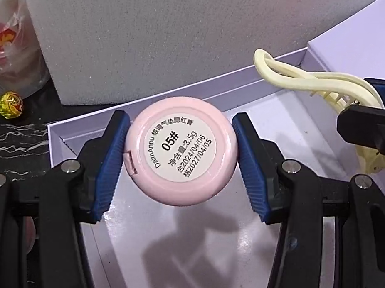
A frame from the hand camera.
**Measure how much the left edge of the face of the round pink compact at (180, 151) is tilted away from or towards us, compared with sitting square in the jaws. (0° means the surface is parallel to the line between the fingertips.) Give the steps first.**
Normal (right, down, forward): [0.04, -0.20, -0.98]
Line between the fingertips: [1.00, -0.01, 0.07]
Result: 2° away

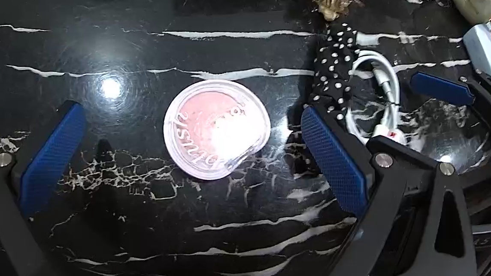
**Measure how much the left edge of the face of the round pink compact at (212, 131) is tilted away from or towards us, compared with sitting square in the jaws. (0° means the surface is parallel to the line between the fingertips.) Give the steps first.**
Normal (right, down, forward): [0.30, -0.16, -0.94]
Line between the fingertips: [0.98, -0.04, 0.22]
Result: 6° towards

